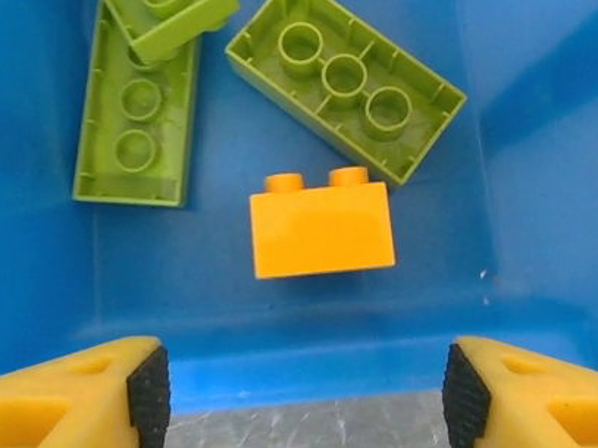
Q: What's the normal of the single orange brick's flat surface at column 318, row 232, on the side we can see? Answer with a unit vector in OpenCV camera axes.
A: (-0.02, -0.03, -1.00)
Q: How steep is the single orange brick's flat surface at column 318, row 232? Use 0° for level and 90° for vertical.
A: 2°
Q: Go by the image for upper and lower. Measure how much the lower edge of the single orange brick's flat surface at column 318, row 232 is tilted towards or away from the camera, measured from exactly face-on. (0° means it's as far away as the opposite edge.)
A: towards by 1°
